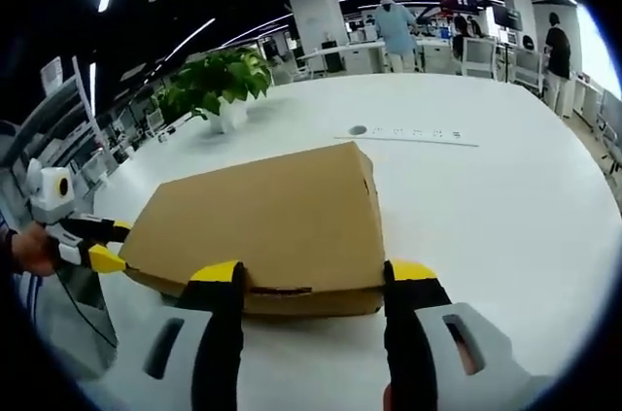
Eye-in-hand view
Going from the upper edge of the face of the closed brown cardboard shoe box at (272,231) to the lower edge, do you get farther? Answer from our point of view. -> no
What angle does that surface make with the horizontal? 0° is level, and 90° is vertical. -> 3°
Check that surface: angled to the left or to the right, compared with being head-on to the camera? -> to the left
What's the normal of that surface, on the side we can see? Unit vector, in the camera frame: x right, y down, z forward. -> x=-0.26, y=-0.63, z=-0.73
